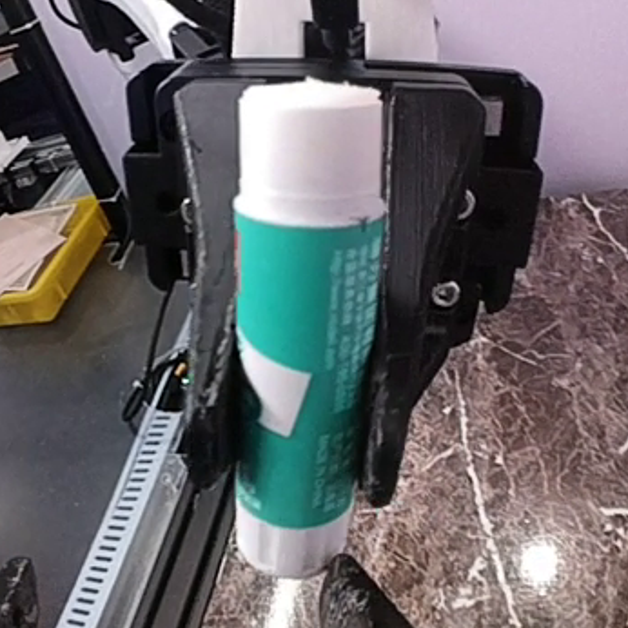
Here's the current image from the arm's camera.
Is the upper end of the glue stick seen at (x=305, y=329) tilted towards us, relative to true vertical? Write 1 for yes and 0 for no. 0
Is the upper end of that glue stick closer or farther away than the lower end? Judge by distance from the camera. Closer.
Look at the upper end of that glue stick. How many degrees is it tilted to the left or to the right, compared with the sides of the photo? 3 degrees right.
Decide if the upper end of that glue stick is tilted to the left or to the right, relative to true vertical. Right.
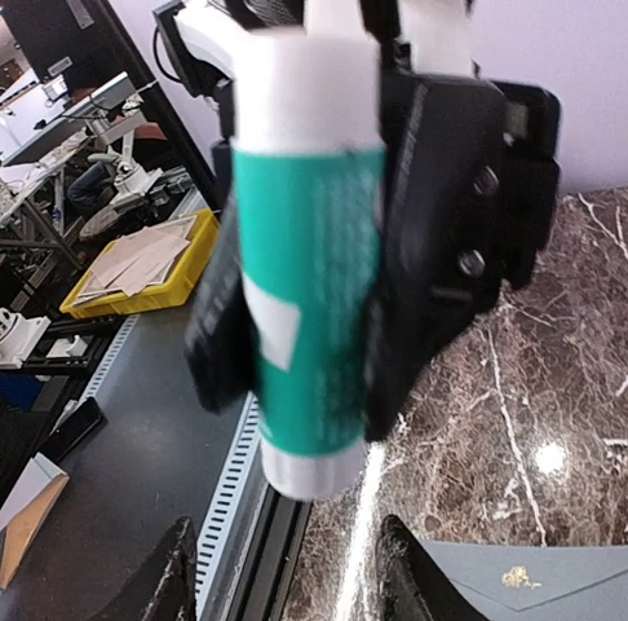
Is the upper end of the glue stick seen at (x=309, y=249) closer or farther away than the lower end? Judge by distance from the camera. Closer.
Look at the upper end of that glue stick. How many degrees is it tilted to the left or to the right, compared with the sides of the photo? 2 degrees left.
